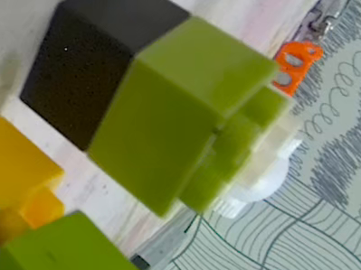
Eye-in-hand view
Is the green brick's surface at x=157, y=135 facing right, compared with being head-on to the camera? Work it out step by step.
Normal (right, down, forward): [-0.41, 0.37, -0.84]
Result: no
